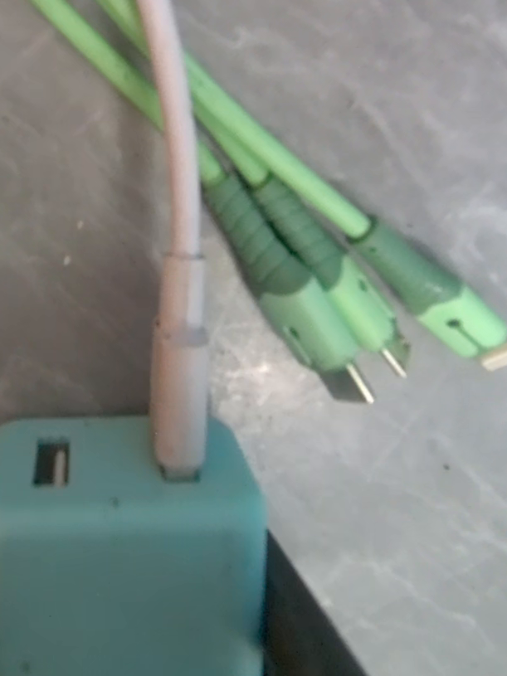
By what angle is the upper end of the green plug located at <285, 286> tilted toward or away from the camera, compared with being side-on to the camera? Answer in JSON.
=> {"direction": "toward", "degrees": 19}
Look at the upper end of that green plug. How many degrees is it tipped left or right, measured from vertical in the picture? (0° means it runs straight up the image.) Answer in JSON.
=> {"direction": "left", "degrees": 34}
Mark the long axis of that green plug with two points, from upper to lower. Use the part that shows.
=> <213, 178> and <365, 406>
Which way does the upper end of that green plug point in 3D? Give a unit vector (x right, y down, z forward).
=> x=-0.54, y=-0.77, z=-0.34
